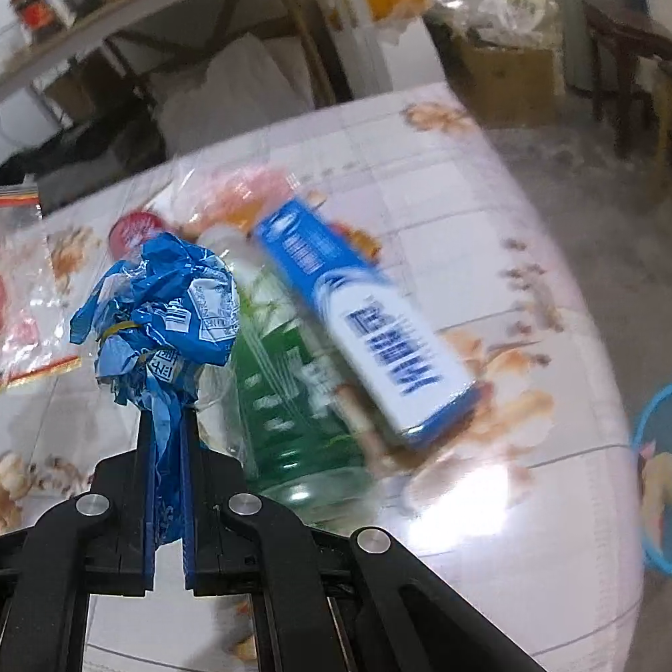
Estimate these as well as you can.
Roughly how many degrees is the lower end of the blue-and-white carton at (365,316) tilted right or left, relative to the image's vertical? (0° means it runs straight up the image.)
Right by 39°.
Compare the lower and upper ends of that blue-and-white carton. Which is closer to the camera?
Lower.
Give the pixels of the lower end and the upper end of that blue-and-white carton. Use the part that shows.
(448,429) and (271,211)
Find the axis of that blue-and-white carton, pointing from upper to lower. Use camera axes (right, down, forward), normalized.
(0.49, 0.66, -0.57)
